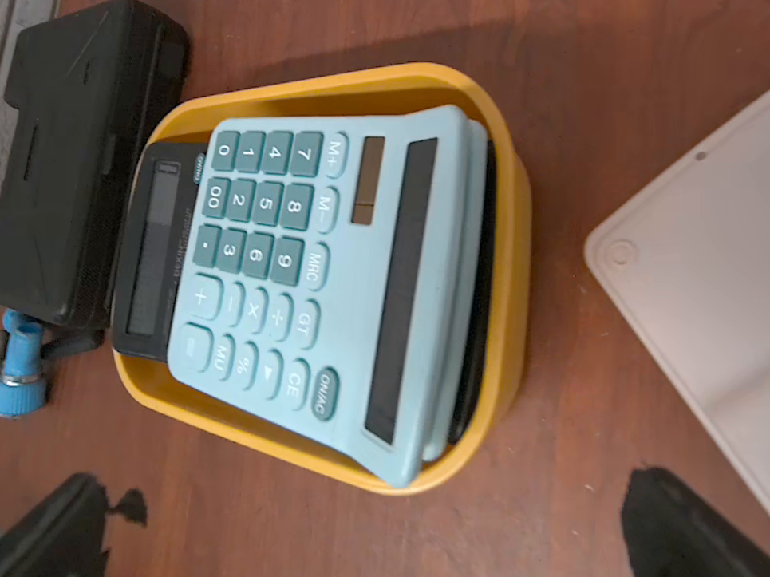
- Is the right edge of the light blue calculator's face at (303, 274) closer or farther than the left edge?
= Closer
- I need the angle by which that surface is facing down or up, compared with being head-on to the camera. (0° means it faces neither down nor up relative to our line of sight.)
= 8 deg up
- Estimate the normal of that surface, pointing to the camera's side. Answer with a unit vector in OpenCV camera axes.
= [-0.51, -0.08, -0.86]
